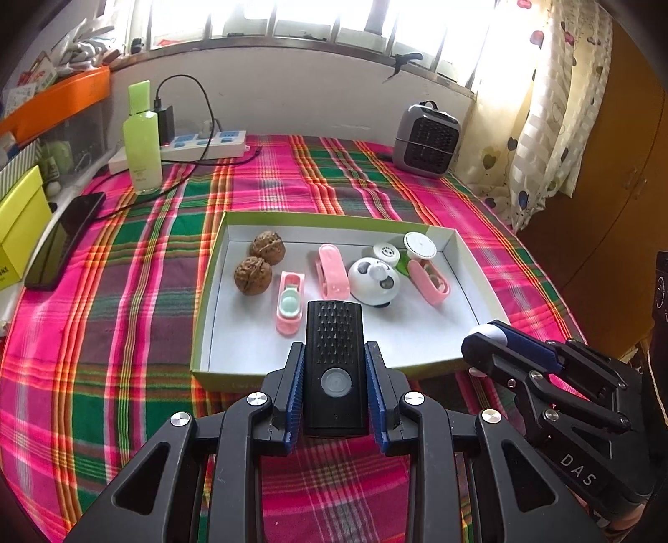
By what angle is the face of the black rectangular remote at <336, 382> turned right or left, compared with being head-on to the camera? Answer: Right by 6 degrees.
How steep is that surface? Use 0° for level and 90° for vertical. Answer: 10 degrees.
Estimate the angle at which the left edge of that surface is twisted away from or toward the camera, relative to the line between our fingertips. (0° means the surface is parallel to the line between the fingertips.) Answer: Toward by 5 degrees.
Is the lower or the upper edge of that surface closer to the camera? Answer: Lower.
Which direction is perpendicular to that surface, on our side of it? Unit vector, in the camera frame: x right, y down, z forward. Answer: (0.09, -0.57, -0.82)
